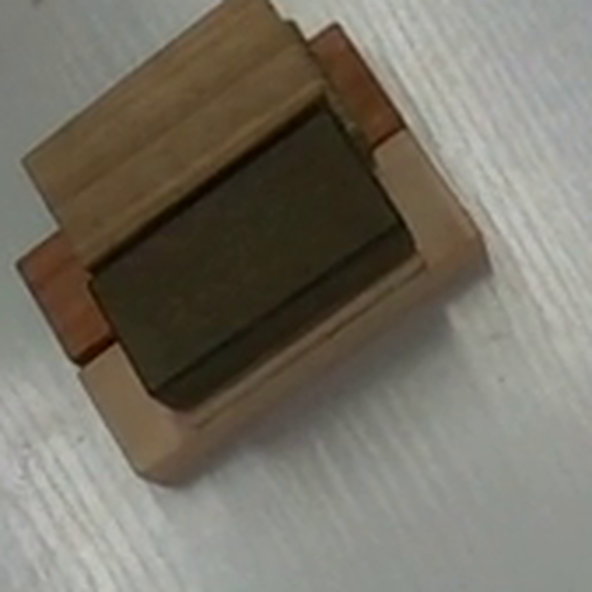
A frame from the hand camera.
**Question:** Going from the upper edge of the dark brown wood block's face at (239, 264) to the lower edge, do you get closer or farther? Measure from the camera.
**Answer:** Closer

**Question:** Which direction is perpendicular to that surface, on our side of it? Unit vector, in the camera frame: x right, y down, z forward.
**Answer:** (-0.24, -0.26, -0.94)

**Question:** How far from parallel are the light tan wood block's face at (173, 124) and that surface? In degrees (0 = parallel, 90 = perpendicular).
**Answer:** 1 deg

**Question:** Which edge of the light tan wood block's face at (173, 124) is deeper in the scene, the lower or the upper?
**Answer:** Upper

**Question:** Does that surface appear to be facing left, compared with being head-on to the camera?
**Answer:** Yes

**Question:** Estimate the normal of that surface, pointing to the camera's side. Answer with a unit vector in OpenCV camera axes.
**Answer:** (-0.24, -0.27, -0.93)

